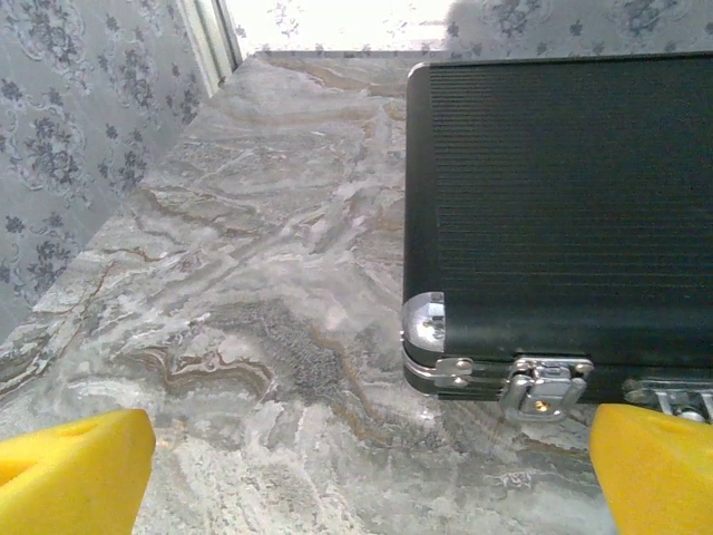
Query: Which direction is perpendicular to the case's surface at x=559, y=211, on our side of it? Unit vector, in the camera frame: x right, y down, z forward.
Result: x=-0.10, y=-0.65, z=-0.75
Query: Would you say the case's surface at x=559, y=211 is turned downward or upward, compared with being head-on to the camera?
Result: Up.
